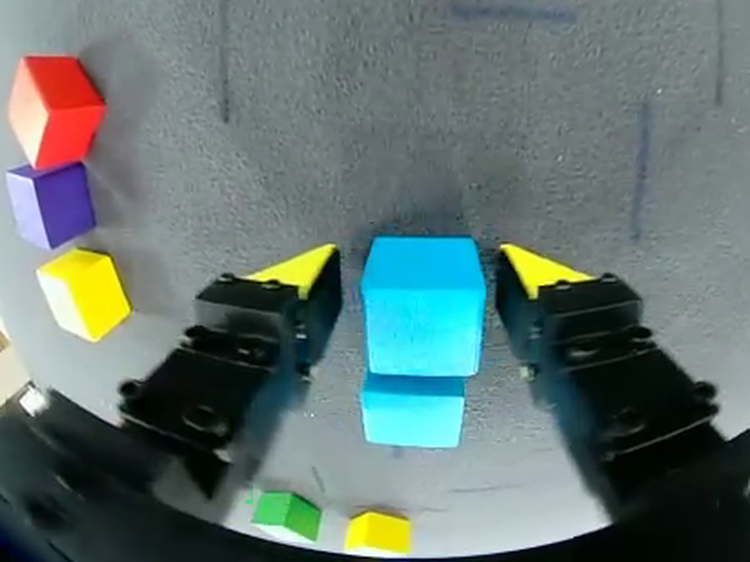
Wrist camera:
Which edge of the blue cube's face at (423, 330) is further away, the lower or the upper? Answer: the lower edge
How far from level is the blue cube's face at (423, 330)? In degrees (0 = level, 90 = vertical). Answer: 1°
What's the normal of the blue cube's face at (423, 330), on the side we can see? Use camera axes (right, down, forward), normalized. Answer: x=-0.14, y=0.51, z=-0.85
